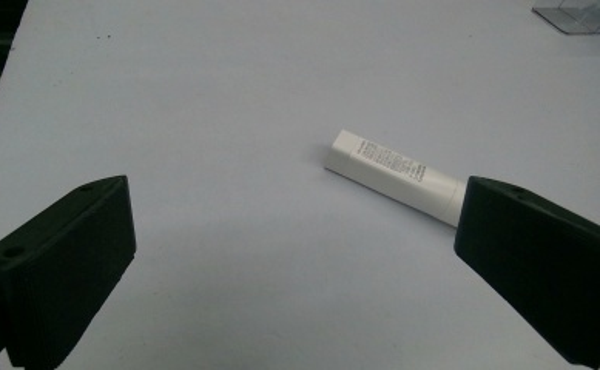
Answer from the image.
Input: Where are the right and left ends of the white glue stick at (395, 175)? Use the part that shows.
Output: (465, 209) and (332, 145)
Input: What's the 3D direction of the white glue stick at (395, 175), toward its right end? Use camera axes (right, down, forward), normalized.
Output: [0.86, 0.46, -0.21]
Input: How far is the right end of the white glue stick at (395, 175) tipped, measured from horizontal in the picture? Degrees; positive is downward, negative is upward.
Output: 26
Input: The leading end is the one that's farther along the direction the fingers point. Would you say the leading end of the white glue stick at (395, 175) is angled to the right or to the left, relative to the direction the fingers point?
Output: Left.
